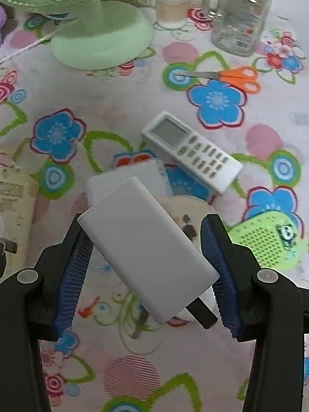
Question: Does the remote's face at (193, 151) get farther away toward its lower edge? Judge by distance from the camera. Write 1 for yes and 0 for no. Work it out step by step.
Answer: Normal (right, down, forward): [-0.01, -0.30, -0.95]
Result: 0

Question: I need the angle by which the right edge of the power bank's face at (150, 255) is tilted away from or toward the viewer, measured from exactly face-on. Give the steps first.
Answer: Normal (right, down, forward): [-0.04, -0.13, -0.99]
Result: 3° toward the viewer

